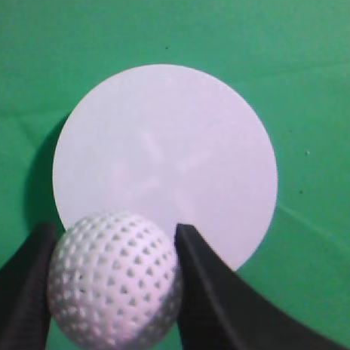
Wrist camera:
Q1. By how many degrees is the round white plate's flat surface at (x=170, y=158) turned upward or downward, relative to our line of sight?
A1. 6 deg upward

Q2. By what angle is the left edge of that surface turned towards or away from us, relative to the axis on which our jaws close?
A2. 1 deg towards us

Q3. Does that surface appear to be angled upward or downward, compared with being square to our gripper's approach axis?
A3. upward

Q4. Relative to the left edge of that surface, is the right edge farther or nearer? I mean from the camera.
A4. farther

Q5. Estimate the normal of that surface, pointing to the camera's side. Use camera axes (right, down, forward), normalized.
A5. (0.19, -0.07, -0.98)

